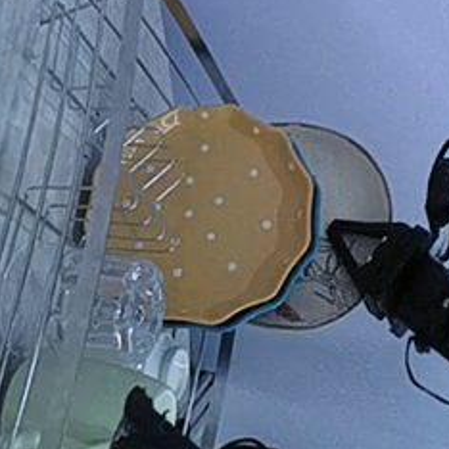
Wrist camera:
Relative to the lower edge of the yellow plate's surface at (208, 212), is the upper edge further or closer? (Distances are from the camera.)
further
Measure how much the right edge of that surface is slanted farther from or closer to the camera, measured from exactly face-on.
farther by 1 degree
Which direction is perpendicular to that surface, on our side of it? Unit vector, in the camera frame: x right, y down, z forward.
(0.04, -0.30, -0.95)
